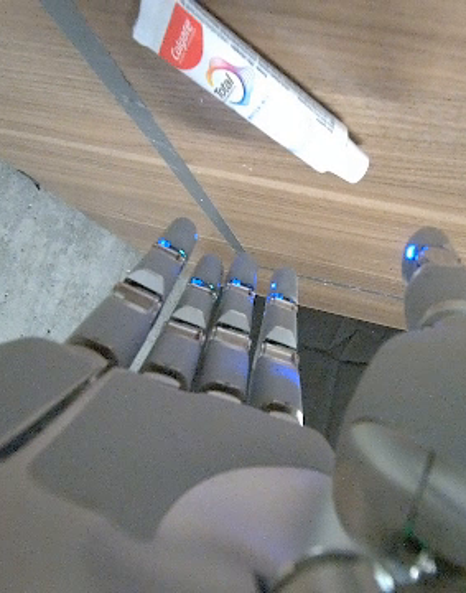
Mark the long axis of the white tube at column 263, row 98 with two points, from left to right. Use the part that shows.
column 139, row 6 and column 365, row 172

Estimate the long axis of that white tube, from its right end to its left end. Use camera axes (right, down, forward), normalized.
x=-0.88, y=-0.37, z=-0.29

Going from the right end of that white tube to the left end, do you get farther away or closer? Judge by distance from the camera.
Closer.

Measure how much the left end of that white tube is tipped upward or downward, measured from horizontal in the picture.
36 degrees upward.

